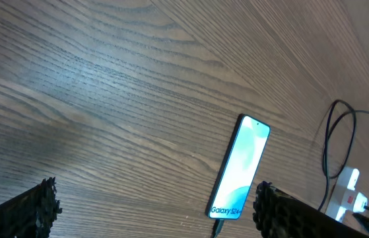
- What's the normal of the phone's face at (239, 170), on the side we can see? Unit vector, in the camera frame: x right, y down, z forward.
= x=0.58, y=0.17, z=-0.80
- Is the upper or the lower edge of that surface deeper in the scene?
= Lower.
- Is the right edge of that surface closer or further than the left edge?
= Further.
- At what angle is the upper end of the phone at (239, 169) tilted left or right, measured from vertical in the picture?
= Right by 18°.
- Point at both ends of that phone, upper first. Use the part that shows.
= (255, 117) and (221, 223)
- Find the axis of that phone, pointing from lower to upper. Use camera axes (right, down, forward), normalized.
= x=0.30, y=-0.95, z=0.00
